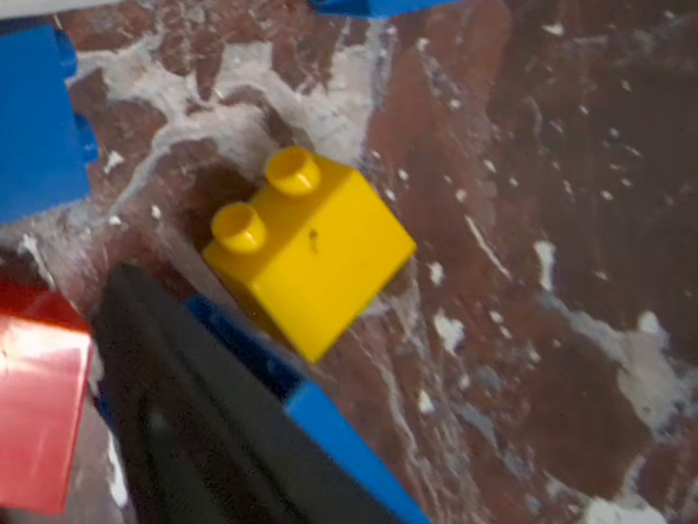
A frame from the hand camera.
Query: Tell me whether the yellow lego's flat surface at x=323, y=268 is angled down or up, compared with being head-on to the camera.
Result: Down.
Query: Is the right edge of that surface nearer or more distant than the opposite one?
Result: More distant.
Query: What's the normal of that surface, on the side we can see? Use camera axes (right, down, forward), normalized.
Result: (0.64, 0.30, -0.71)
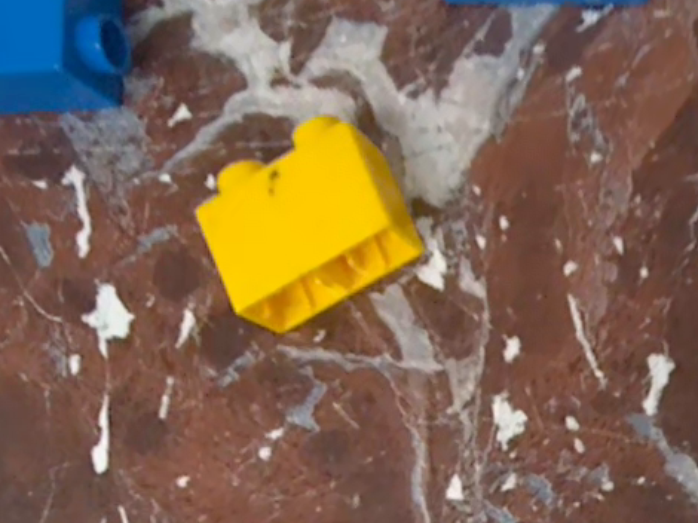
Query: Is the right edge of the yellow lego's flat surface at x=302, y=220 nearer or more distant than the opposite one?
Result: Nearer.
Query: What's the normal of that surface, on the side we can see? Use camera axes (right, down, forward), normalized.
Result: (-0.44, -0.24, -0.87)
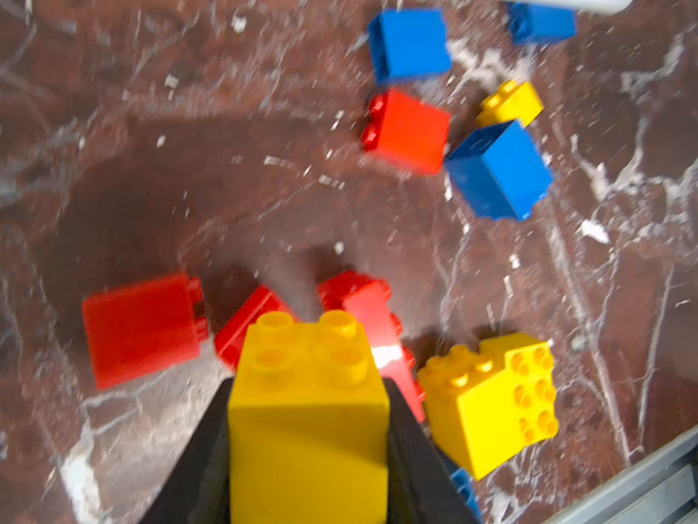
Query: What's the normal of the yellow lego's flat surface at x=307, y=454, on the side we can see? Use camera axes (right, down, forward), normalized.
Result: (0.16, 0.27, -0.95)
